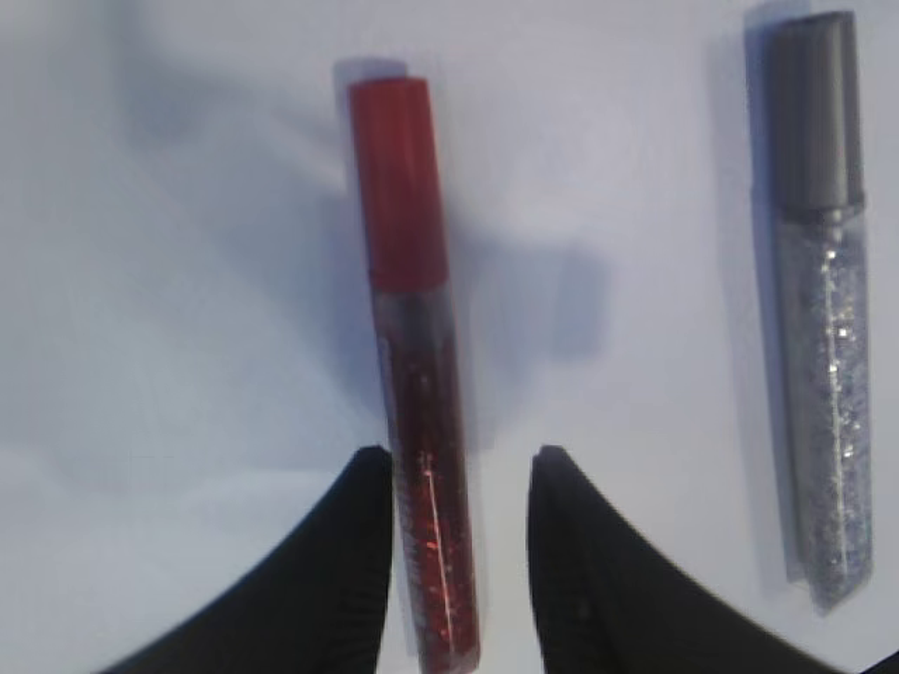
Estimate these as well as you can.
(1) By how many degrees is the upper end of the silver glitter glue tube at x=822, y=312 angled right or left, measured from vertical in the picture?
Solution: 3° left
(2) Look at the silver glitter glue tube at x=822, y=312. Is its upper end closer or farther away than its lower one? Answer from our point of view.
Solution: closer
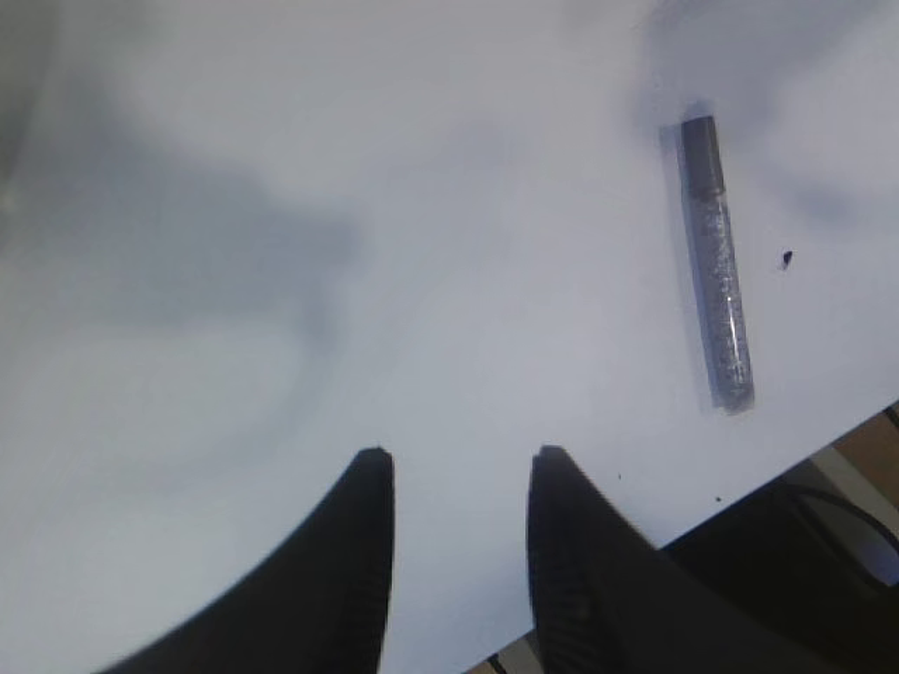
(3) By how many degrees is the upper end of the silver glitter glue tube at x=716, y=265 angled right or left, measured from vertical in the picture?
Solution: 8° left
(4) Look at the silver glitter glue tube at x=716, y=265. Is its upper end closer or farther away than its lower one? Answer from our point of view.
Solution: closer
